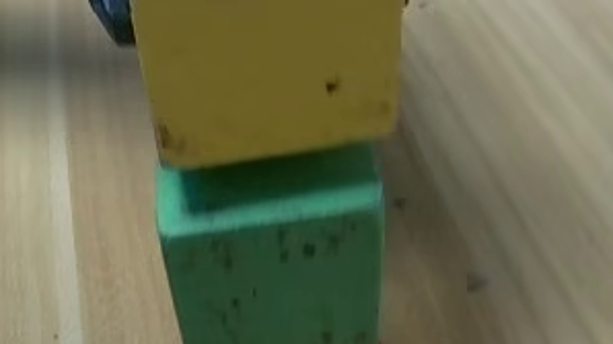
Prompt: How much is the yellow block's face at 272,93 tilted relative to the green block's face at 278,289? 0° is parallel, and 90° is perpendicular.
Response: 7°

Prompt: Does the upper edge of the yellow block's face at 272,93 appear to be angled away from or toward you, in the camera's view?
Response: Toward

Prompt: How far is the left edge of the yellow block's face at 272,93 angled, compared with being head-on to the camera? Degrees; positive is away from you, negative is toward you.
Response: -6

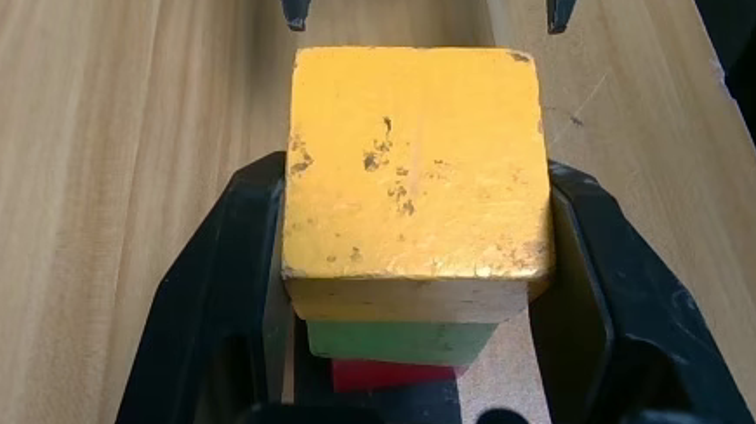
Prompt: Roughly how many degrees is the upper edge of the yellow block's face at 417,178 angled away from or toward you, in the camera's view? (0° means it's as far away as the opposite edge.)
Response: Away by 19°

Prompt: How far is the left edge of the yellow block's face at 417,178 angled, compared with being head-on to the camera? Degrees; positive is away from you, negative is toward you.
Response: -3

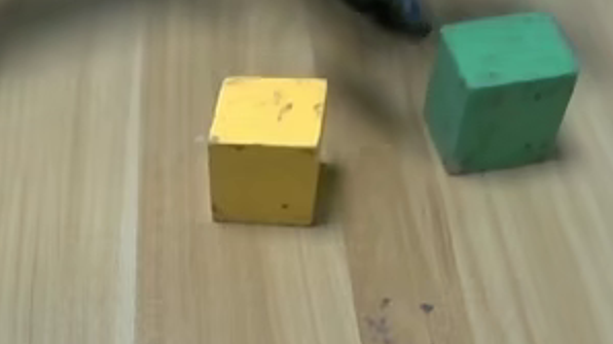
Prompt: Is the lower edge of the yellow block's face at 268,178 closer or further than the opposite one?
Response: Further

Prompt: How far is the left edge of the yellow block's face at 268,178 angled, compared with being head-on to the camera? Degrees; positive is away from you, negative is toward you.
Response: 6

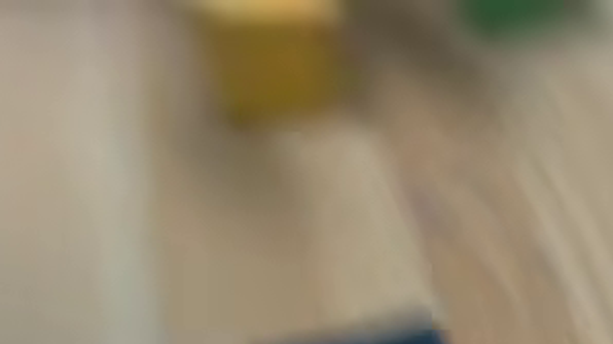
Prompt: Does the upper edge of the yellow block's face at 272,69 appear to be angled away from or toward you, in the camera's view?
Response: Toward

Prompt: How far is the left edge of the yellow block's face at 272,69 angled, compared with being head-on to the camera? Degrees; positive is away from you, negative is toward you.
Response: 3

